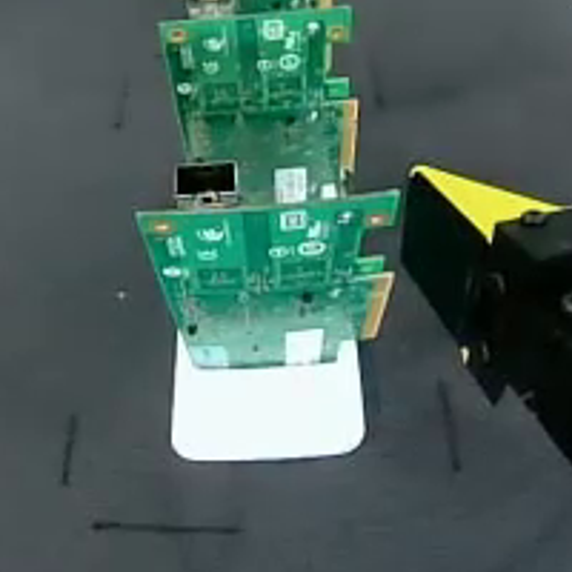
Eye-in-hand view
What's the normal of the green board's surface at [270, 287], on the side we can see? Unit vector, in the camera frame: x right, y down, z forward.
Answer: [0.05, 0.89, -0.46]
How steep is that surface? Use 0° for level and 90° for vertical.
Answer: 89 degrees.
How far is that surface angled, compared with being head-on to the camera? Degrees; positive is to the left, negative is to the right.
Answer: -5
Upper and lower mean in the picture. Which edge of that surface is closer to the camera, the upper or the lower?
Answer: Upper.
